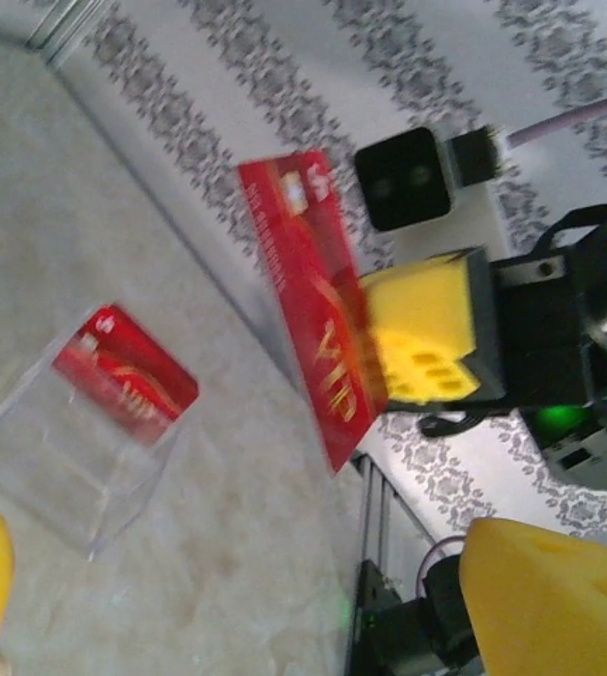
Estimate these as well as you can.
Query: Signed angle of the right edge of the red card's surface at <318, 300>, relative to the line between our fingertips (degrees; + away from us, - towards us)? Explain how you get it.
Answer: Normal (right, down, forward): (0.84, -0.13, -0.53)
Line between the fingertips: (0.99, 0.01, 0.12)
Result: 50
